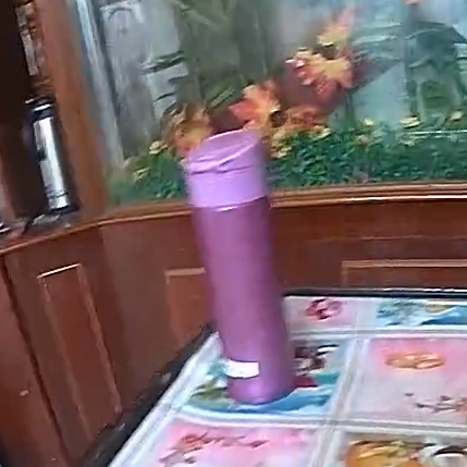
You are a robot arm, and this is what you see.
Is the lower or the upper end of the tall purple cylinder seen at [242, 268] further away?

The lower end

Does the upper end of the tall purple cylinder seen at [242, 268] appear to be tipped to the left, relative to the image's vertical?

Yes

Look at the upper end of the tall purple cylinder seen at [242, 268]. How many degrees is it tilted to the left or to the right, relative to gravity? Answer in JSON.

{"direction": "left", "degrees": 1}

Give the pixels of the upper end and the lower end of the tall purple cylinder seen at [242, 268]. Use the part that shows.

[218, 134] and [265, 404]

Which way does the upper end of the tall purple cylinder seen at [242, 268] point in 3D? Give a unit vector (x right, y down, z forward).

[-0.17, -0.96, -0.24]

